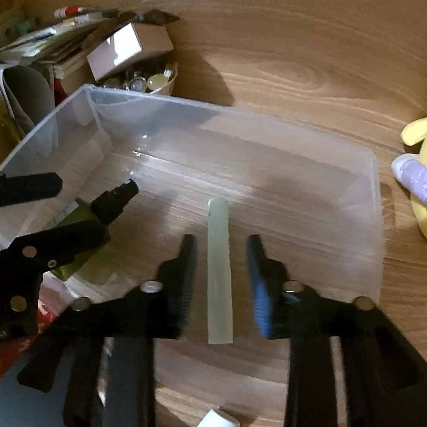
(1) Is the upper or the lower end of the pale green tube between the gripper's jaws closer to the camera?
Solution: the lower end
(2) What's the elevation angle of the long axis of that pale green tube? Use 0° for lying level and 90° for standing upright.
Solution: 0 degrees
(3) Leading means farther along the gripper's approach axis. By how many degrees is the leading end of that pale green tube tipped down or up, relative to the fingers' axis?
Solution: 38 degrees up
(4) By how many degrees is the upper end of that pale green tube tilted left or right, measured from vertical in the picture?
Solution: 0 degrees
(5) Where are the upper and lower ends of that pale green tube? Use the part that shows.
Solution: (218, 196) and (219, 344)
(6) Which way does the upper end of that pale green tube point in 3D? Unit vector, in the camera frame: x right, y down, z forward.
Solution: x=0.01, y=-0.87, z=0.50
